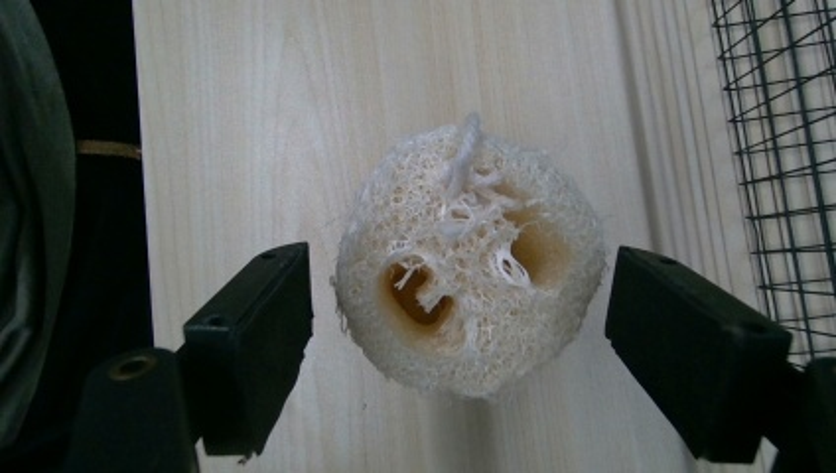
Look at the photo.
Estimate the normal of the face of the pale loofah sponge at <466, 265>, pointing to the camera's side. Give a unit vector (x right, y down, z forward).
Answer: [0.02, 0.12, -0.99]
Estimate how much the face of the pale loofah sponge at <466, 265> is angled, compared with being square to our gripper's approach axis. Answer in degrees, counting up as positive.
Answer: 11
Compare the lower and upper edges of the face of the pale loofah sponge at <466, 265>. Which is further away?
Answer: Lower
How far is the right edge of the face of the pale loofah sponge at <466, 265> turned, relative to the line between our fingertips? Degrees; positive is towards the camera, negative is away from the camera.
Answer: -1
